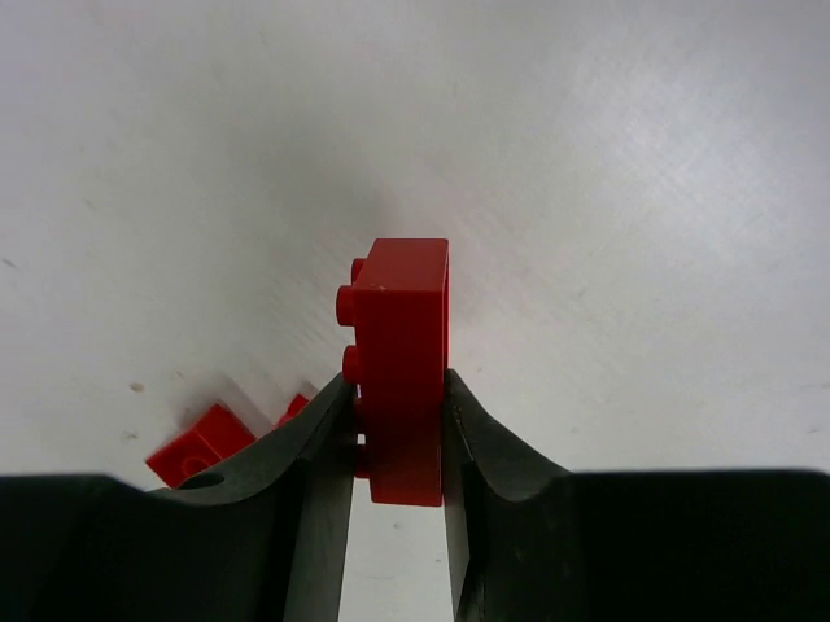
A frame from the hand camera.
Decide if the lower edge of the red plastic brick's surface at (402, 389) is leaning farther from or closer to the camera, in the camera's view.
Farther from the camera
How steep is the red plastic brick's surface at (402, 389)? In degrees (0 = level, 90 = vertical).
7 degrees
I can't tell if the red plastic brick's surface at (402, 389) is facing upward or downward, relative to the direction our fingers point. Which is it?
Upward
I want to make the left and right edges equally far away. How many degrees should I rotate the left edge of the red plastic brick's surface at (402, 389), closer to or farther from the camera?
Turn it closer to the camera by 9 degrees
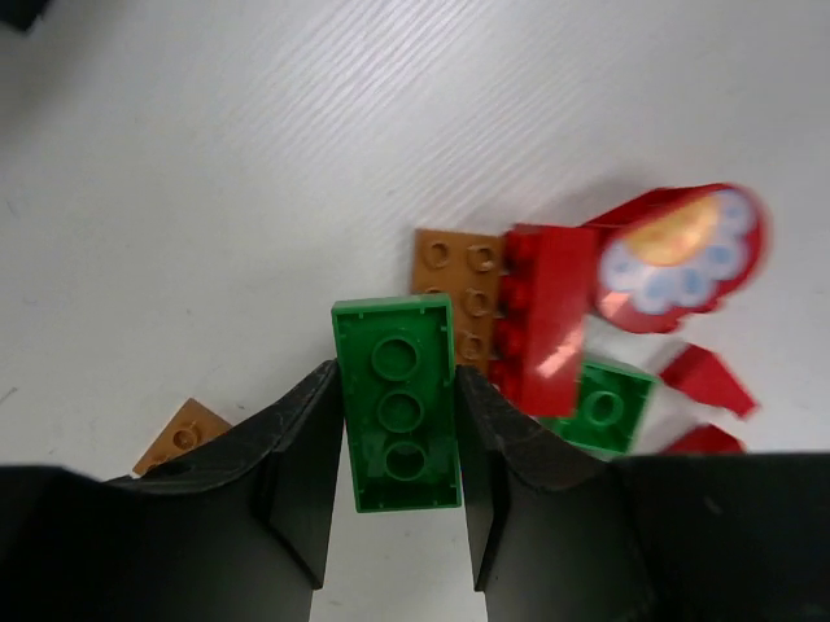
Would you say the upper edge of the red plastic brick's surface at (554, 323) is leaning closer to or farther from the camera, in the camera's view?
Closer to the camera
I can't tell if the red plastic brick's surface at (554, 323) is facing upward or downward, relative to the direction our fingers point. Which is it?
Upward
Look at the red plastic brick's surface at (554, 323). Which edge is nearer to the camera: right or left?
The left edge
